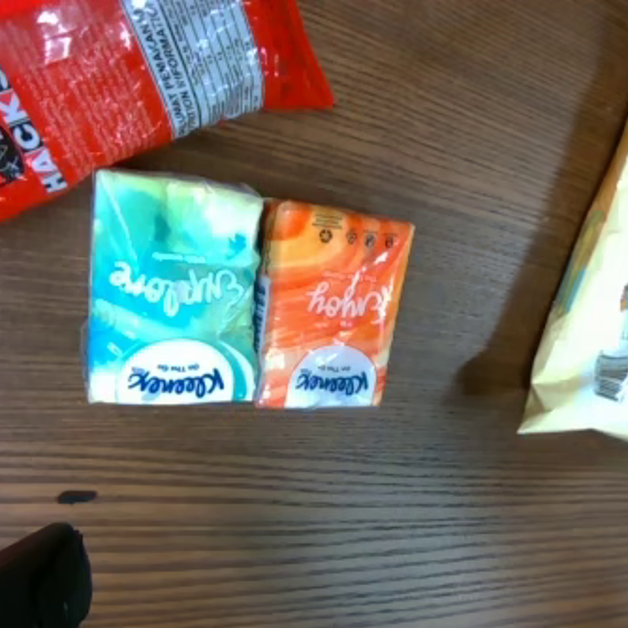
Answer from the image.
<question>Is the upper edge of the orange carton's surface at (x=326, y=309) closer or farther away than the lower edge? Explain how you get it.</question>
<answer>Normal (right, down, forward): (0.36, 0.26, -0.90)
Result: Closer.</answer>
